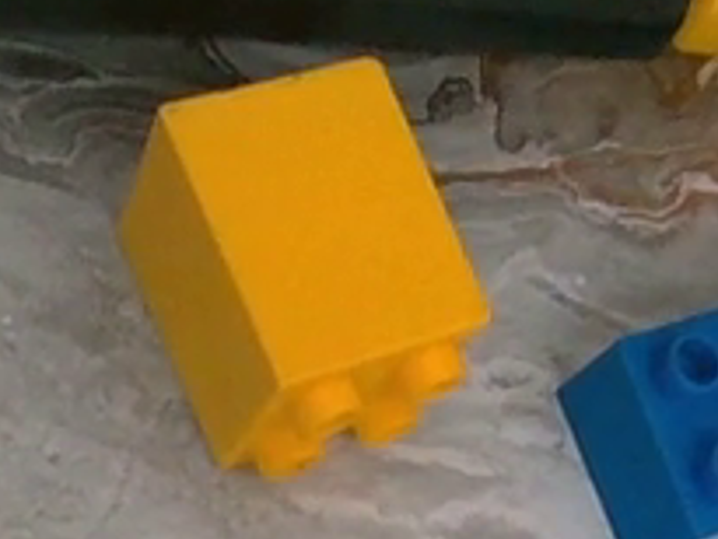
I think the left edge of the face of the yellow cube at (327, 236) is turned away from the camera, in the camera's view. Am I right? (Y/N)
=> N
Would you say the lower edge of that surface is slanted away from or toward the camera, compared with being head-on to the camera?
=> toward
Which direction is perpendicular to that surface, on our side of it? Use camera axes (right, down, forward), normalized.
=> (0.31, -0.44, -0.84)
